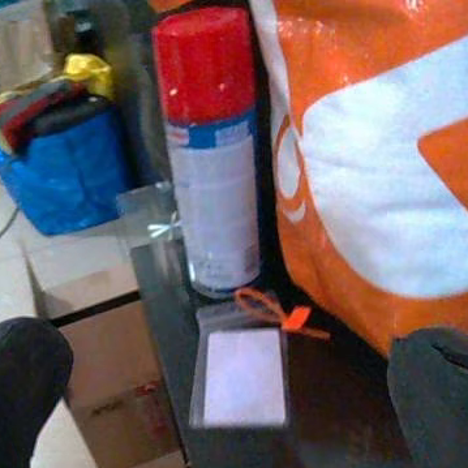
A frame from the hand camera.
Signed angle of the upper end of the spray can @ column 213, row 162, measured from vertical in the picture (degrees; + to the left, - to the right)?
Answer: 6
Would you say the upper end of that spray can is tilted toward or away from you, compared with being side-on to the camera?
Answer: Toward
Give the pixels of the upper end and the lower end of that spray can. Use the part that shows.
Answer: column 196, row 9 and column 227, row 296
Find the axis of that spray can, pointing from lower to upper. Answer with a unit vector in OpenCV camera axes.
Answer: (-0.08, -0.83, -0.55)
